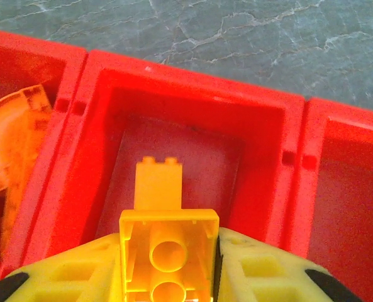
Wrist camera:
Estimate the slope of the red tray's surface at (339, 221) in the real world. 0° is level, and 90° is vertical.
2°

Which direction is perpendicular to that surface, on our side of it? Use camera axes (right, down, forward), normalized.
x=0.04, y=-0.14, z=-0.99

